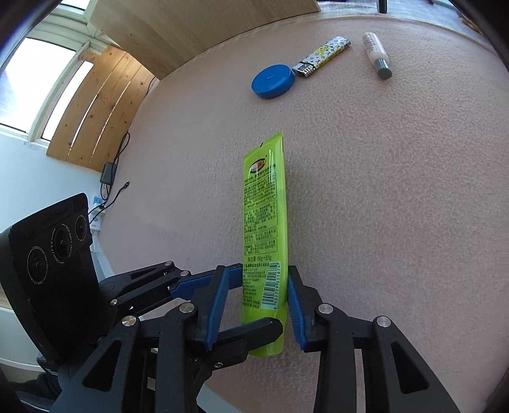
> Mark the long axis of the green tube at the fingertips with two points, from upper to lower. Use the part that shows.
(263, 130) and (264, 328)
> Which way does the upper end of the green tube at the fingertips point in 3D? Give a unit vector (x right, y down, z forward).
x=0.01, y=-0.93, z=0.36
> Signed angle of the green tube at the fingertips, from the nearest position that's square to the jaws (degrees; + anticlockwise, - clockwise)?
0
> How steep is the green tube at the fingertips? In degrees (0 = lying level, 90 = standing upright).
4°.
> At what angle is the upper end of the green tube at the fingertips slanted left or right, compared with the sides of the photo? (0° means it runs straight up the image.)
0°.
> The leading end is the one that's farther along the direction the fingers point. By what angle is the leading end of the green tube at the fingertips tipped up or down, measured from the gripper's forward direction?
Up by 58°.
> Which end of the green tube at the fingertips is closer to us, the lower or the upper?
The lower end.
